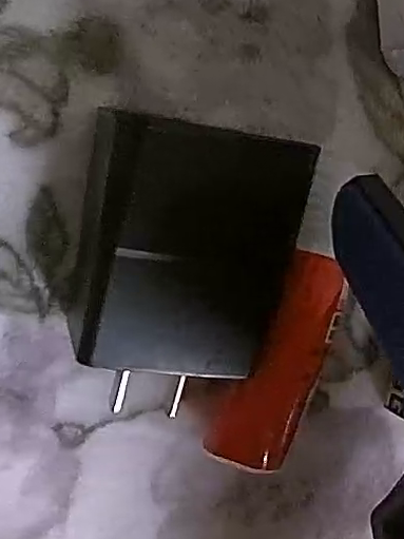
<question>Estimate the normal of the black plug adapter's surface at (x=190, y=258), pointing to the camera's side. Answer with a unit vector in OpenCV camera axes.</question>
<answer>(0.28, 0.37, -0.88)</answer>
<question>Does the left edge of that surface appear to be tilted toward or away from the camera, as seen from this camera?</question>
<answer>Toward the camera.</answer>
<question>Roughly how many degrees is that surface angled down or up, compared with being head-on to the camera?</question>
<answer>22° down.</answer>
